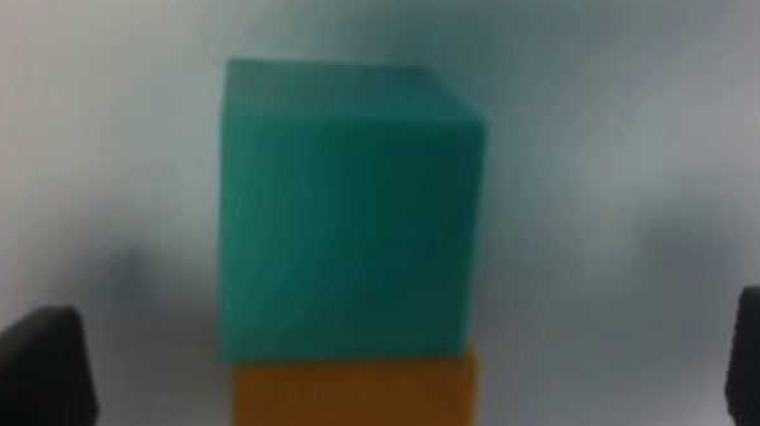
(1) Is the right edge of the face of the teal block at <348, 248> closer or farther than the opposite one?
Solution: farther
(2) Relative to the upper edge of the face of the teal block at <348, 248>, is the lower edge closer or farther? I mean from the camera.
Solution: farther
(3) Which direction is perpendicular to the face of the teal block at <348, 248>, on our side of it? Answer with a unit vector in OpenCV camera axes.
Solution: [0.22, 0.35, -0.91]
